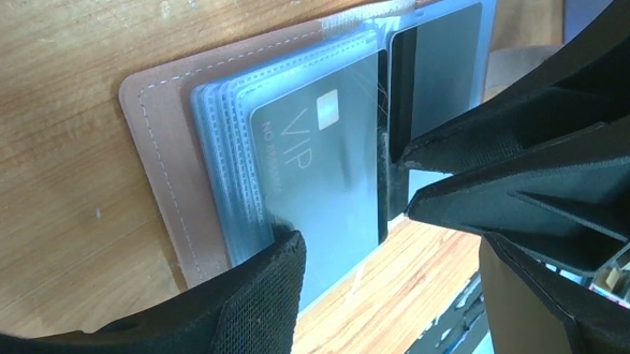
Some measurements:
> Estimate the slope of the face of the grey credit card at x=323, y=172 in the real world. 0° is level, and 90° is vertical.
3°.
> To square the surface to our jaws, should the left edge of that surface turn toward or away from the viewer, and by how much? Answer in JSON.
{"turn": "away", "degrees": 48}
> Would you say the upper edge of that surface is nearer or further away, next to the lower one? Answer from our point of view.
Nearer.
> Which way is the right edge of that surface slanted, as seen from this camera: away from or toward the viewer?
Away.
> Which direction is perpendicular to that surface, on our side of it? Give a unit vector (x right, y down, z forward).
x=0.64, y=0.42, z=-0.64
